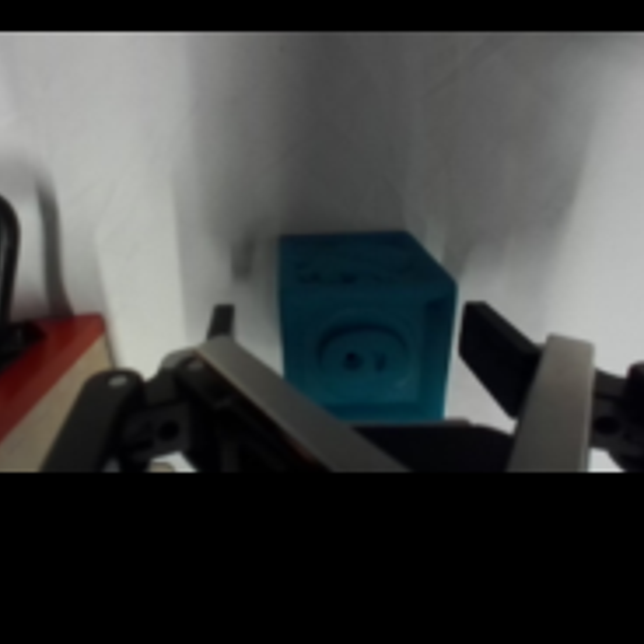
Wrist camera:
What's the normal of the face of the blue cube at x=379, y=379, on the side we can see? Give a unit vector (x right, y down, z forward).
(0.11, 0.46, -0.88)
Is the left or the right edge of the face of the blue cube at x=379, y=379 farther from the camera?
Right
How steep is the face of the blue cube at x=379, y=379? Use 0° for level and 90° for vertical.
2 degrees
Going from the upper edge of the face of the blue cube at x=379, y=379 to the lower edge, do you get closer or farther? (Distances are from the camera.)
Farther
